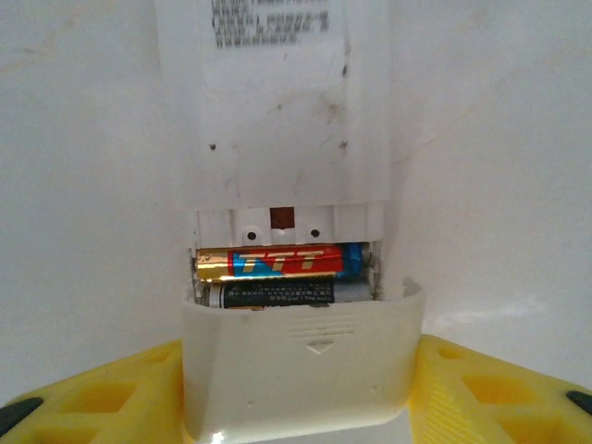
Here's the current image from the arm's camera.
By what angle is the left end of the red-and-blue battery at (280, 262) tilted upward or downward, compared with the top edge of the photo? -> 3° downward
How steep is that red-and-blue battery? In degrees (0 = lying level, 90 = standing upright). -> 3°
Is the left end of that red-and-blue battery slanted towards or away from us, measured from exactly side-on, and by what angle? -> 0°
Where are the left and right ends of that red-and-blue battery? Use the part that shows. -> (195, 267) and (363, 258)
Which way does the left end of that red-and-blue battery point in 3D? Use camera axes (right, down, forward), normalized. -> (-1.00, 0.05, -0.05)
